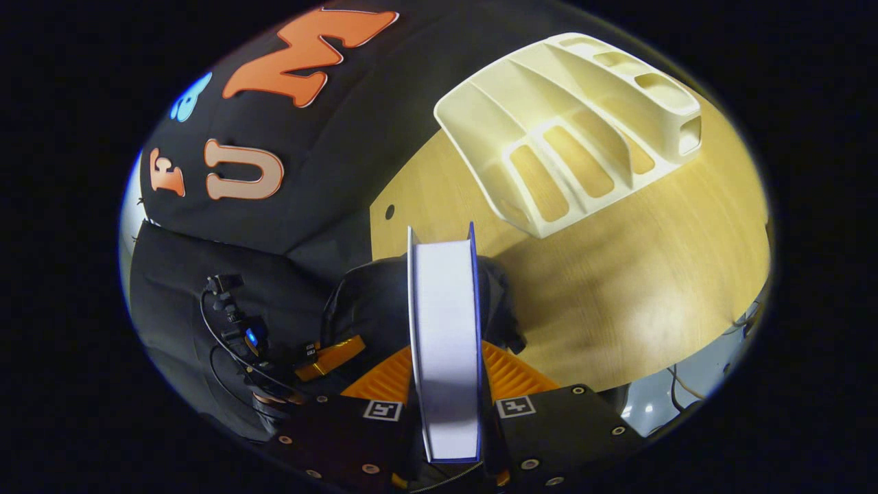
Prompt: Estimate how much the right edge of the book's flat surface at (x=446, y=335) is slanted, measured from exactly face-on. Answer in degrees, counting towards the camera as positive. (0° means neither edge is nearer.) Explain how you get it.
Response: Normal (right, down, forward): (-0.08, -0.29, -0.95)
Result: 2

